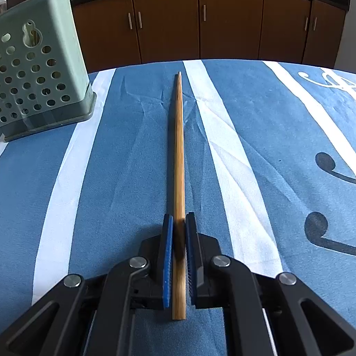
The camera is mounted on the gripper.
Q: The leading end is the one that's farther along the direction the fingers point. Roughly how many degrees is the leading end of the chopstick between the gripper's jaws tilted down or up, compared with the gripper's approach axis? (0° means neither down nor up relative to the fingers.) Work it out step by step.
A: Ends: upper (x=178, y=72); lower (x=179, y=319)
Axis, lower to upper (right, down, forward): (0.00, -0.80, 0.60)
Fingers: (0.01, -0.30, 0.95)
Result: 35° up
